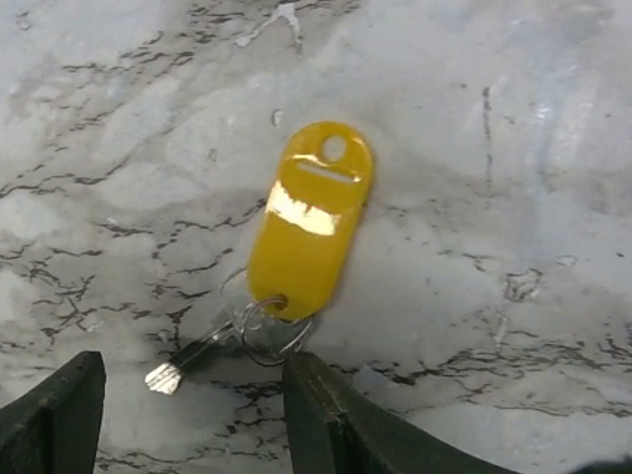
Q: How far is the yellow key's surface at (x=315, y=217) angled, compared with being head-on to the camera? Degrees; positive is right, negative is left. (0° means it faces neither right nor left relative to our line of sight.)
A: -9
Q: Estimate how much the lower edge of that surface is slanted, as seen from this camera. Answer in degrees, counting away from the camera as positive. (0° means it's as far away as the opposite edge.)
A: 2
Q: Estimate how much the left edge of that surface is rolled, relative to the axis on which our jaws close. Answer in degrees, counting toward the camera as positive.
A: -20
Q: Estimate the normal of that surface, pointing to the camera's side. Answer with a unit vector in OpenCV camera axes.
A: (-0.16, 0.07, -0.98)
